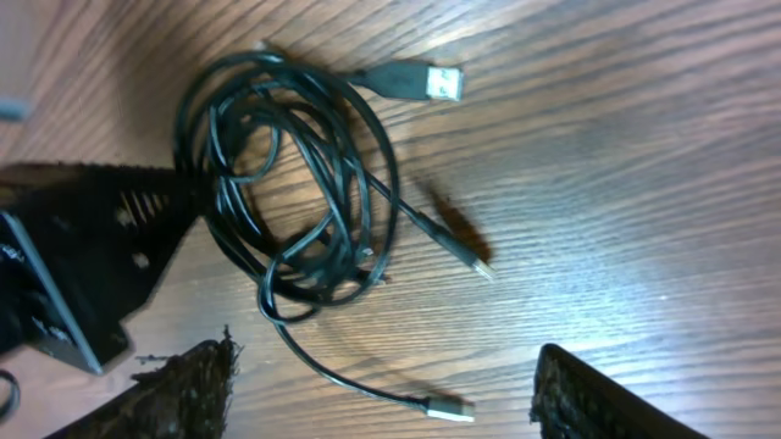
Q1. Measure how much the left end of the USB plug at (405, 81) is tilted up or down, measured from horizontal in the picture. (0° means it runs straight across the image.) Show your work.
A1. Ends: left (348, 78); right (462, 84)
Result: up by 3 degrees

